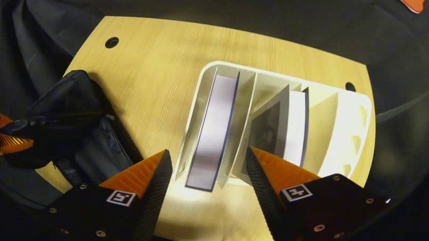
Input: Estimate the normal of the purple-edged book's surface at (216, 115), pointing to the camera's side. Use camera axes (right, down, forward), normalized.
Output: x=-0.06, y=-0.21, z=-0.98
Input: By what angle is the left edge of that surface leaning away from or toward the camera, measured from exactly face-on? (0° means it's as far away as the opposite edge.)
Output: away by 3 degrees
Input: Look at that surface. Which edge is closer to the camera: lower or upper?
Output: lower
